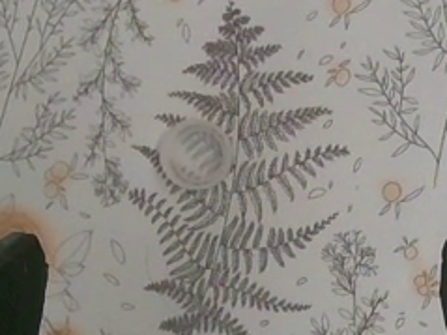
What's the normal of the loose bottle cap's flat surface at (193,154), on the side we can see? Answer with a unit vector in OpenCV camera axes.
x=-0.23, y=-0.07, z=-0.97
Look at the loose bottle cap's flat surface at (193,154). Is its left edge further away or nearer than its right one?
further away
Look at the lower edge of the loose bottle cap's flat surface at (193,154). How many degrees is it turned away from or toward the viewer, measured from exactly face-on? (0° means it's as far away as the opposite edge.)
5° toward
